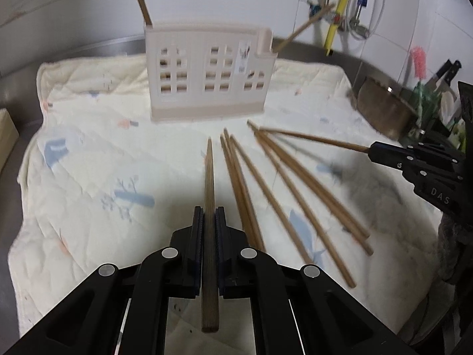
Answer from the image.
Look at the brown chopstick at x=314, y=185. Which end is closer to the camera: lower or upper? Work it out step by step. Ends: upper x=247, y=122; lower x=374, y=252
Axis, lower to upper (right, down, forward): x=-0.59, y=-0.68, z=0.43
Result: Lower
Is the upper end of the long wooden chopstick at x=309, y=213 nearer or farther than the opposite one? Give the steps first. Ends: upper x=258, y=139; lower x=352, y=288
Axis, lower to upper (right, down, forward): x=-0.40, y=-0.73, z=0.56
Result: Farther
